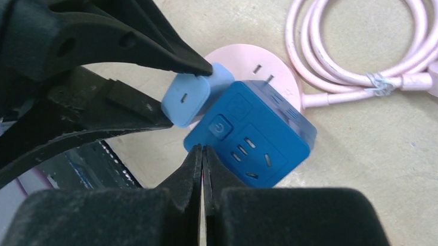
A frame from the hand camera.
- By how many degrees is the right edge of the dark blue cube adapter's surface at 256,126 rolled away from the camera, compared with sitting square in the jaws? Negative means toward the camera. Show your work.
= Normal (right, down, forward): [-0.36, 0.10, -0.93]
Line between the fingertips: [1.00, 0.00, 0.05]
Result: -24
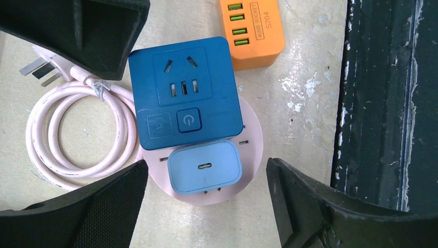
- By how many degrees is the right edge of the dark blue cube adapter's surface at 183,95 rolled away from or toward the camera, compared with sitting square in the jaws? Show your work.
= Normal (right, down, forward): [0.02, -0.06, -1.00]
Line between the fingertips: [1.00, 0.01, 0.00]
Result: away by 1 degree
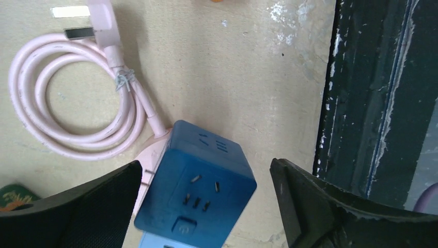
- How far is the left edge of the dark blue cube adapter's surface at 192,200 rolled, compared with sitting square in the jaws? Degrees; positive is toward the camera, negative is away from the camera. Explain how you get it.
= Normal (right, down, forward): [0.08, 0.27, -0.96]
Line between the fingertips: [1.00, 0.01, 0.00]
Result: 5
